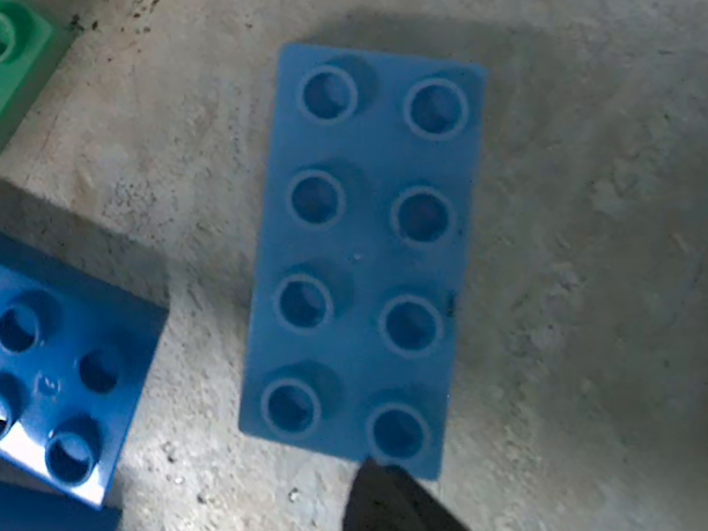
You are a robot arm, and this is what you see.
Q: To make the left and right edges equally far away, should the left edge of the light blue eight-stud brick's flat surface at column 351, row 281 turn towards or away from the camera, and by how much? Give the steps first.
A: Normal (right, down, forward): [0.10, 0.17, -0.98]
Result: turn it 6 degrees away from the camera
